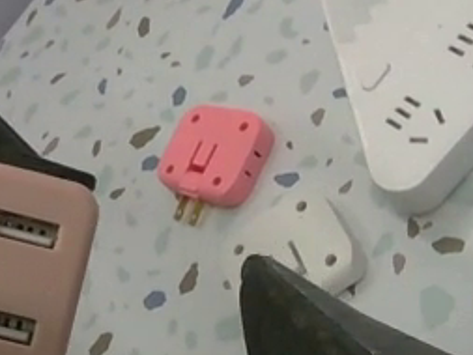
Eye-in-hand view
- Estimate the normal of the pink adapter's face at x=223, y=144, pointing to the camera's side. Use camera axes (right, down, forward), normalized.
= (-0.55, -0.42, -0.72)
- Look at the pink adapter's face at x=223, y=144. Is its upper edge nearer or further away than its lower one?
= Further away
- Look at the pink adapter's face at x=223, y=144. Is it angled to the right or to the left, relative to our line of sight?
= To the left
